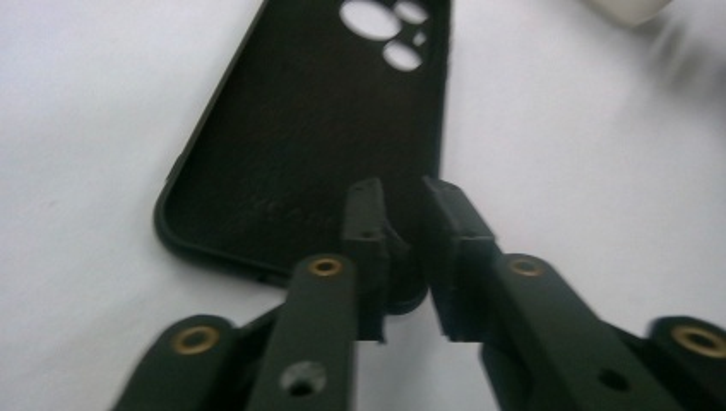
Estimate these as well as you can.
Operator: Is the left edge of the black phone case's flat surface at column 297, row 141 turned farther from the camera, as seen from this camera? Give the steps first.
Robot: Normal (right, down, forward): (0.30, -0.46, -0.84)
Result: No.
